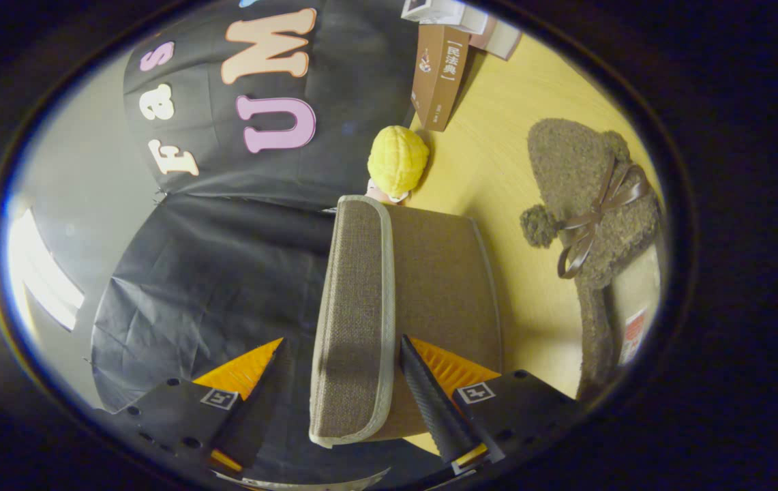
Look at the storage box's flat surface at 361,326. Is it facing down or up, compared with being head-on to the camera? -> Up
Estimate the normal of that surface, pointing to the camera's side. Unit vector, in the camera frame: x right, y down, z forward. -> x=0.23, y=-0.52, z=-0.82
